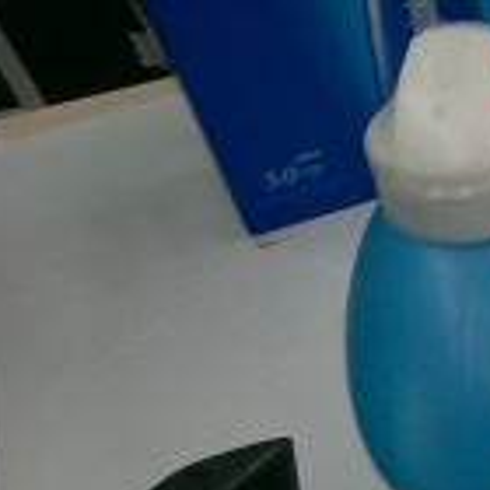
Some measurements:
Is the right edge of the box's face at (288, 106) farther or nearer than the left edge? Farther.
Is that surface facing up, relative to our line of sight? No.
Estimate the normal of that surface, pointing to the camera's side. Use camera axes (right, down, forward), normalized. (0.16, 0.48, -0.87)
